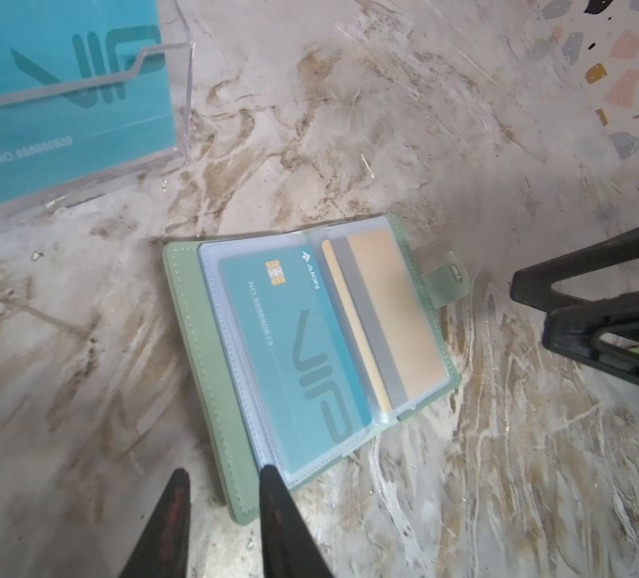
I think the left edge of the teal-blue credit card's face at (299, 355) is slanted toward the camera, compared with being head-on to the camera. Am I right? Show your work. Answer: Normal (right, down, forward): x=0.63, y=-0.31, z=-0.71
Result: Yes.
